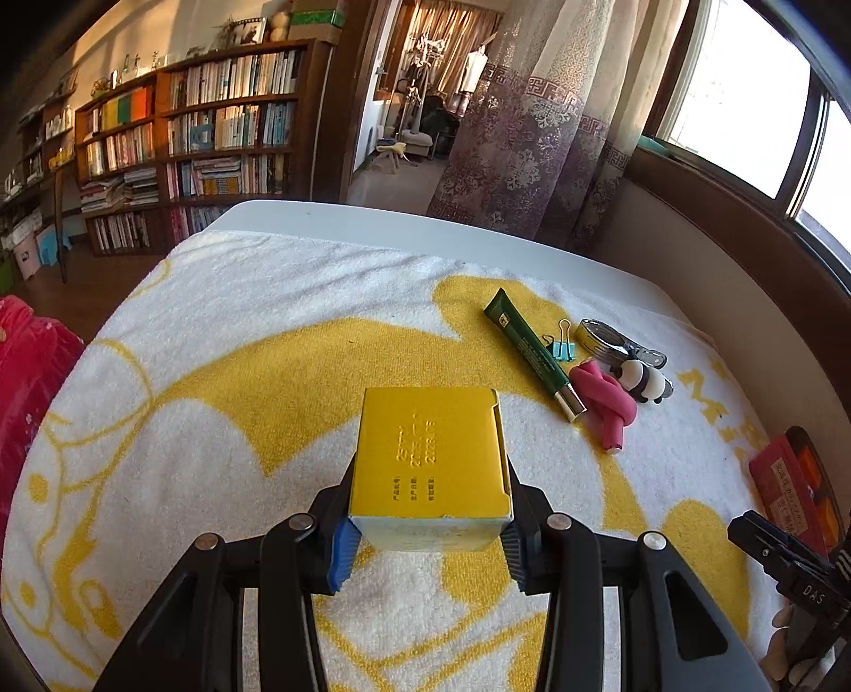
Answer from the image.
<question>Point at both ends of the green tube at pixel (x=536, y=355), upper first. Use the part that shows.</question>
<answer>(x=490, y=295) and (x=580, y=416)</answer>
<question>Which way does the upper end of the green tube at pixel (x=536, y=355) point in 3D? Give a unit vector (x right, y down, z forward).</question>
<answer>x=-0.38, y=-0.70, z=0.61</answer>
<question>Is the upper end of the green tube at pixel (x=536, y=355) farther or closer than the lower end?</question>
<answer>Farther</answer>
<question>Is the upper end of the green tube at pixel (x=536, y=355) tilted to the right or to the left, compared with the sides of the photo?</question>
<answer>Left</answer>
